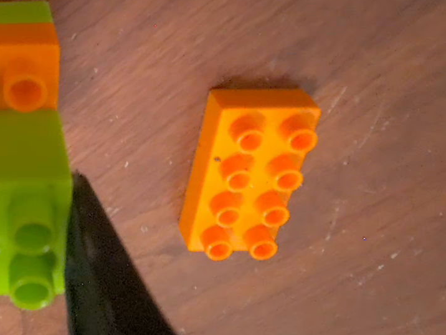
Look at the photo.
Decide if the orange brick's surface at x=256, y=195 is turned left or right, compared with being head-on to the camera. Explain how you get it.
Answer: Normal (right, down, forward): (0.28, 0.72, -0.64)
Result: right
